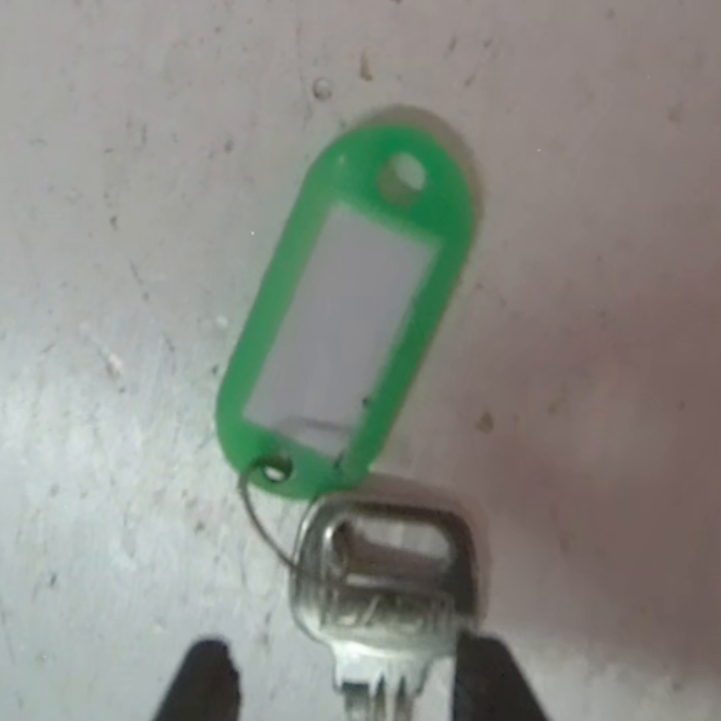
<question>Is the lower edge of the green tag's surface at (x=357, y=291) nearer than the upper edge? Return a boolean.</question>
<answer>false</answer>
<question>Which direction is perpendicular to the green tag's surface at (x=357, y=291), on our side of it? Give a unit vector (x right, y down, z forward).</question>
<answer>[-0.16, 0.27, -0.95]</answer>
